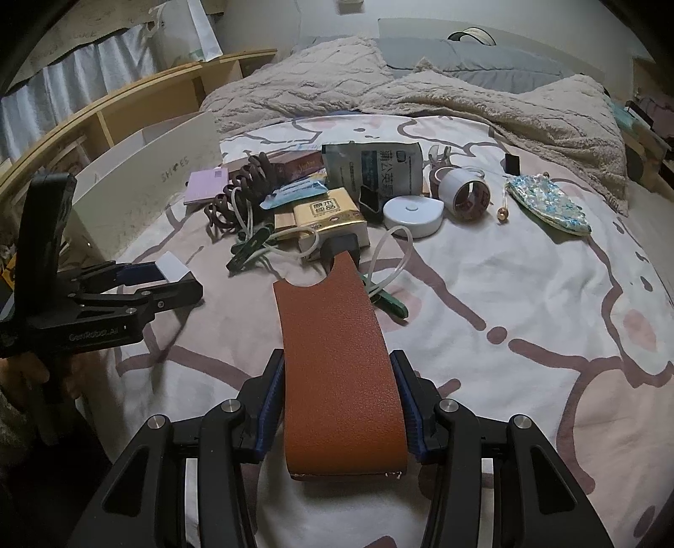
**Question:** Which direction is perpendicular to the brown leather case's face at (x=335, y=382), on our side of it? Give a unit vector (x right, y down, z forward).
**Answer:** x=-0.12, y=-0.71, z=-0.70

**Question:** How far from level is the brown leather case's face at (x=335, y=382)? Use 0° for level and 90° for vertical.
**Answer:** 1°.

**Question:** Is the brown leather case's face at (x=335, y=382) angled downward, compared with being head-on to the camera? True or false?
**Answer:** False.

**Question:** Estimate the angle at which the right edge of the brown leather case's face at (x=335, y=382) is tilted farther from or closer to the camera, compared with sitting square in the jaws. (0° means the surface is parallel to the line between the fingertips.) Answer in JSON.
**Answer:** {"direction": "closer", "degrees": 7}

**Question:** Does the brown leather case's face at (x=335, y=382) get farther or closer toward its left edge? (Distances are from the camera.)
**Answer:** Farther.

